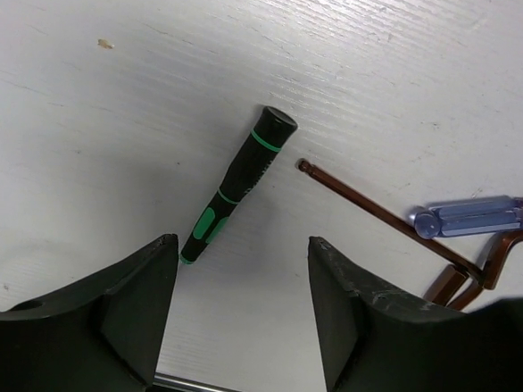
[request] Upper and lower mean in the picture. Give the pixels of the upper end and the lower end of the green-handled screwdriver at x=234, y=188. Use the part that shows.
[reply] x=285, y=114 and x=183, y=262
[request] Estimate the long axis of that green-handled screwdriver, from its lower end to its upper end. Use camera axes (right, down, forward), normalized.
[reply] (0.54, -0.73, -0.43)
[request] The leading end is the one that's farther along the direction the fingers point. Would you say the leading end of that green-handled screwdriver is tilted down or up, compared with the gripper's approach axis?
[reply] Up.
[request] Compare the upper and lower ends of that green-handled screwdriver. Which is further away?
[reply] Lower.
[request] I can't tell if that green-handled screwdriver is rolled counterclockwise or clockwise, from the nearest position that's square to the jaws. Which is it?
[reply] Clockwise.
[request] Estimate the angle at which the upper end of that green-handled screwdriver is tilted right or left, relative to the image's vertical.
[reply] Right by 34°.
